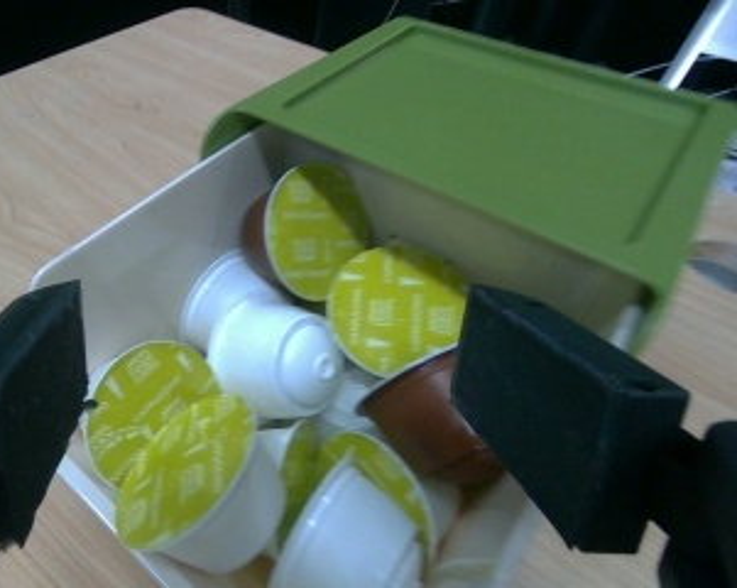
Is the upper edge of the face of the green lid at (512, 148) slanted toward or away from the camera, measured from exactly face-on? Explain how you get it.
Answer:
Normal (right, down, forward): x=0.20, y=-0.71, z=-0.68
Result: Away from the camera
